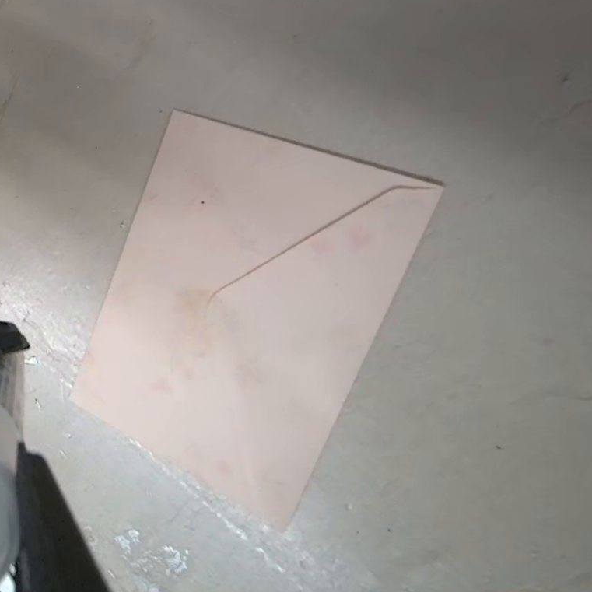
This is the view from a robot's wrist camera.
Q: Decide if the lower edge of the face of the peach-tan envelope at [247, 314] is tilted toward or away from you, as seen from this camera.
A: away
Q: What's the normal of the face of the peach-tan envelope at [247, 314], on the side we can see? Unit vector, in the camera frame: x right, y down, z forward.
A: (0.03, 0.15, -0.99)
